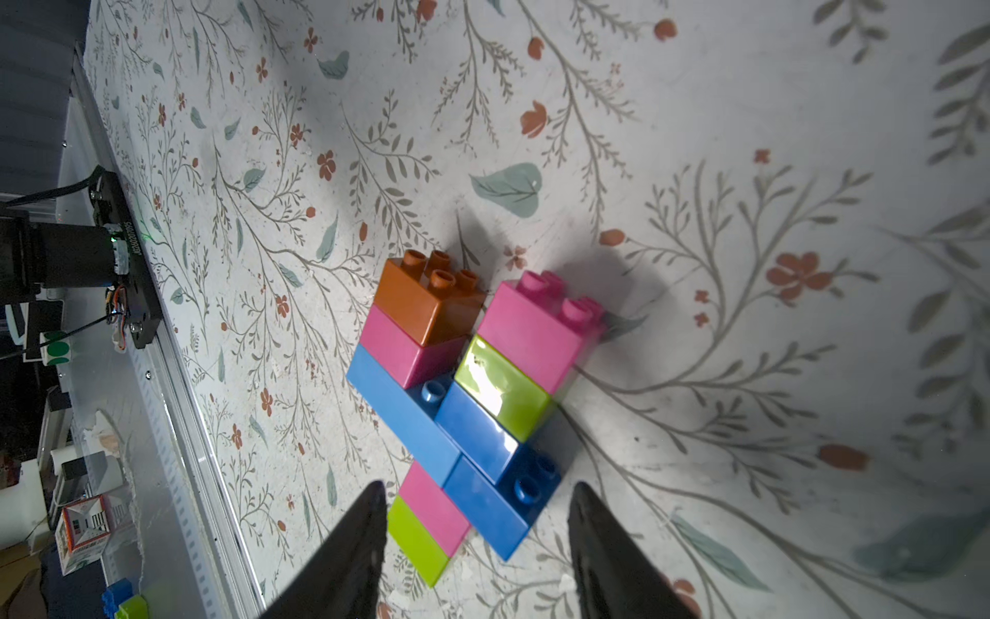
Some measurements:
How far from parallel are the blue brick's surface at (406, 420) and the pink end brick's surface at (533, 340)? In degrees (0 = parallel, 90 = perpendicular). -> 3°
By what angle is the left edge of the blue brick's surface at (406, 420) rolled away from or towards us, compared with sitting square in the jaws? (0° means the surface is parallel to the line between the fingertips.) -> 31° away
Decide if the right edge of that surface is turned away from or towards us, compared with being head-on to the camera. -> towards
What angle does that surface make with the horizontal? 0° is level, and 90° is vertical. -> 1°
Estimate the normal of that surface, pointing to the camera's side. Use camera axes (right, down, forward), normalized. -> (-0.48, 0.06, -0.87)
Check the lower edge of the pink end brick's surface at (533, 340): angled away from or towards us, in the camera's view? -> away
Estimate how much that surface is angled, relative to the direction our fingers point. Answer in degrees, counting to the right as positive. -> -35
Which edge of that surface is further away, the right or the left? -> left
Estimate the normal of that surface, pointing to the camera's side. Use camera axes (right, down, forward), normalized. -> (-0.51, 0.09, -0.85)
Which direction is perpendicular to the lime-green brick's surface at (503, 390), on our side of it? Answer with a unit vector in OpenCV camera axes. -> (-0.50, 0.08, -0.86)
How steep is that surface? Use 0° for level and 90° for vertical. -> 1°
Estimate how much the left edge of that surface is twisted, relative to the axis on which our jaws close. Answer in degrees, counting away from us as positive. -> 32
